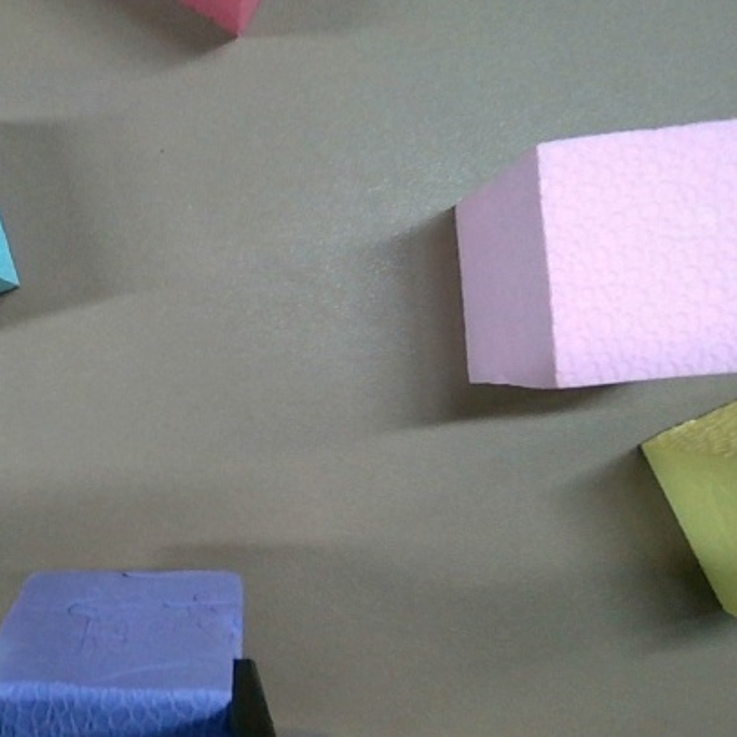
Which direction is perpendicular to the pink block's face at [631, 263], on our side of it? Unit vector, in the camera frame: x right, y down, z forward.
x=0.18, y=-0.02, z=-0.98
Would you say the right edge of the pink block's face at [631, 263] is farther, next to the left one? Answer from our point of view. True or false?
True
